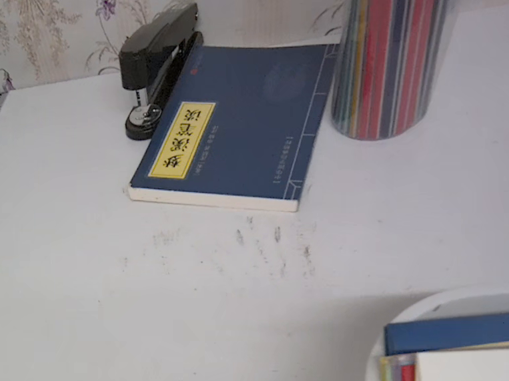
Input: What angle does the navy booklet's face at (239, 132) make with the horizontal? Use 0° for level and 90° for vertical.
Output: 1°
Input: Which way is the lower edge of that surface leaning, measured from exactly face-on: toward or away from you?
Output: Toward
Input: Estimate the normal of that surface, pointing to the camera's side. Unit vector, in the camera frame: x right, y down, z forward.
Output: x=-0.02, y=-0.78, z=-0.63
